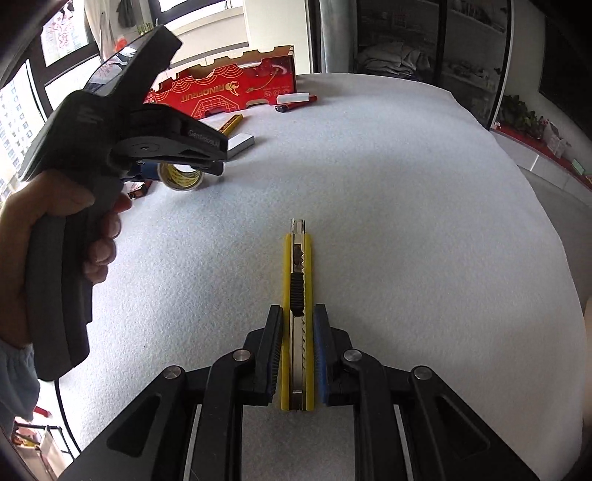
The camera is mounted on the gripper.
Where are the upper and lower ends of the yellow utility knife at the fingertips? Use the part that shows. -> x=299, y=219 and x=297, y=410
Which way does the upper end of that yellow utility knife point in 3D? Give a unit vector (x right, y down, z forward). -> [0.01, -0.75, 0.66]
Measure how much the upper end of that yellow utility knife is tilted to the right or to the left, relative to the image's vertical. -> 0 degrees.
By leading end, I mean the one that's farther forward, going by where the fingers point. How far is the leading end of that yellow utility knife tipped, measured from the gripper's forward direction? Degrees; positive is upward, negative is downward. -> 37
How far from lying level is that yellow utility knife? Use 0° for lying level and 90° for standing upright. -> 5 degrees.
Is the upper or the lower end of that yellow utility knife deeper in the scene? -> The upper end.
